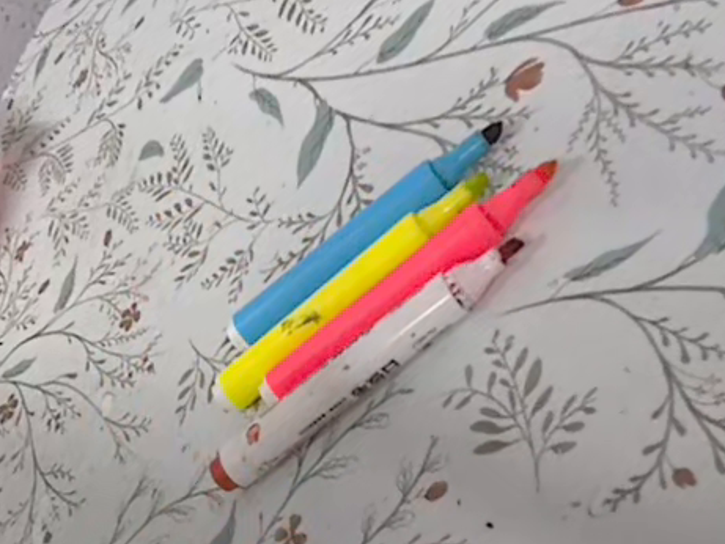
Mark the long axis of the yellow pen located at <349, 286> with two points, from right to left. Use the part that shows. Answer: <486, 174> and <218, 392>
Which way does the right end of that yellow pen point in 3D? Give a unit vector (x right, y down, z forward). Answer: [0.77, -0.59, -0.23]
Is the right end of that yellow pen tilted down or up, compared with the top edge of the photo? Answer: Up.
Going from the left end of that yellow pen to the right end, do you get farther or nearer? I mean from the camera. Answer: Nearer.
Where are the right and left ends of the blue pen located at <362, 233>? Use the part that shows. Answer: <503, 124> and <229, 336>
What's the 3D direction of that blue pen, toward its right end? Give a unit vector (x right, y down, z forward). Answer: [0.80, -0.56, -0.22]
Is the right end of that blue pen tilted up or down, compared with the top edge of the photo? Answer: Up.
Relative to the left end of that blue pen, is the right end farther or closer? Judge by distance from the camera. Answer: Closer.
